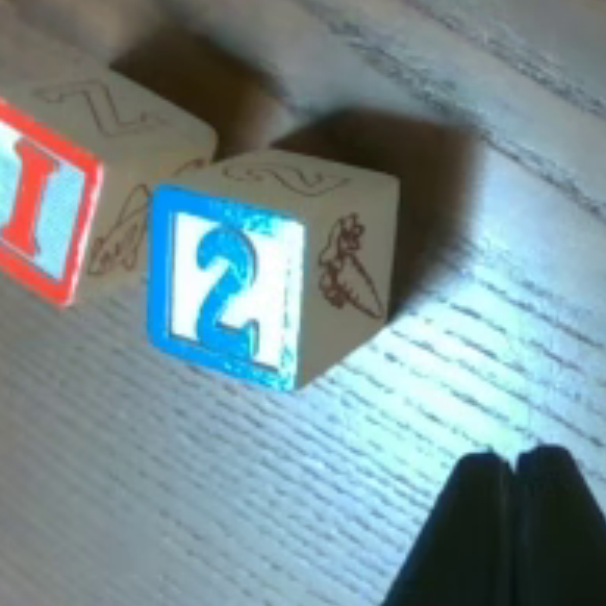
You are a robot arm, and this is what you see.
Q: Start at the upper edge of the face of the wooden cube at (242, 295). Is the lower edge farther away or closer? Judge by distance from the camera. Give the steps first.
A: Normal (right, down, forward): (-0.52, 0.32, -0.79)
Result: farther away
